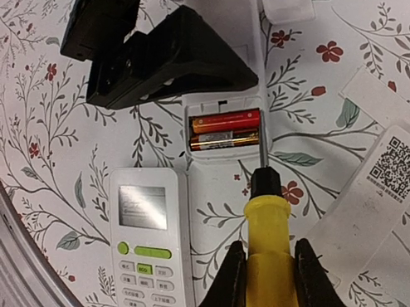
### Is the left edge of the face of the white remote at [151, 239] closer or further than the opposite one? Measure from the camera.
further

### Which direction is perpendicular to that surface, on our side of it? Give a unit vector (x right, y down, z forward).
[-0.33, -0.13, -0.94]

